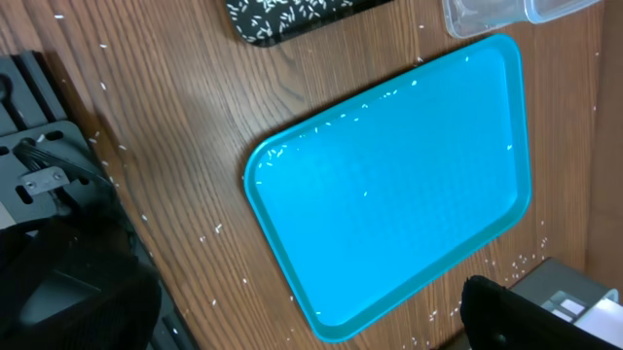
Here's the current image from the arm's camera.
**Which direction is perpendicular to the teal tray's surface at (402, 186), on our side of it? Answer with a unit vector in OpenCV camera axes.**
x=0.39, y=0.25, z=-0.89

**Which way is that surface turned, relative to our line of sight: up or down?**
Down

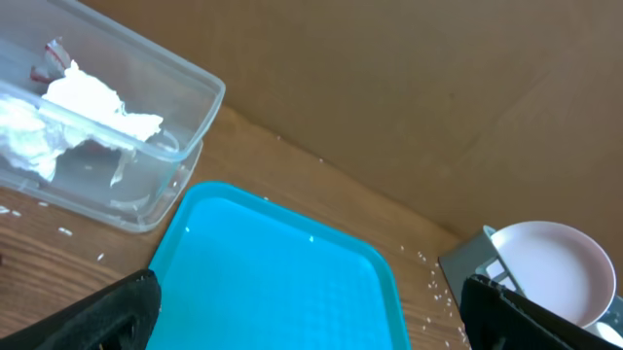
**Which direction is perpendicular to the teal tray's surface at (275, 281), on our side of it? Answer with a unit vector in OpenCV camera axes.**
x=0.52, y=-0.69, z=-0.51

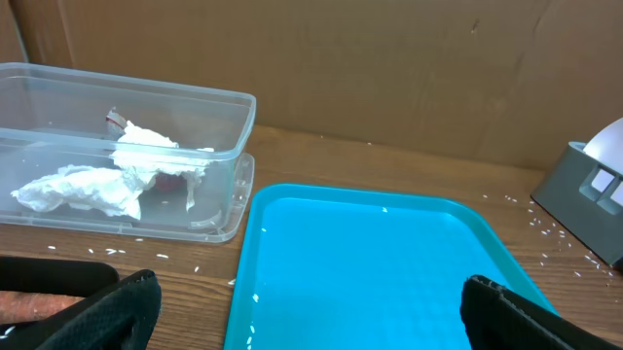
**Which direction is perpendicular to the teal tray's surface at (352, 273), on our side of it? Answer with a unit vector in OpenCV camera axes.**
x=0.15, y=-0.85, z=-0.51

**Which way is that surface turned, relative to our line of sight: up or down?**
Up

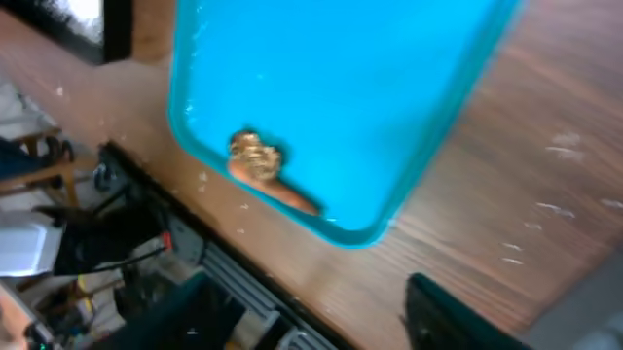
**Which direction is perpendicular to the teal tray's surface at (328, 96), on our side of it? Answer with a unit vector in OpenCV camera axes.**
x=-0.48, y=0.32, z=-0.82

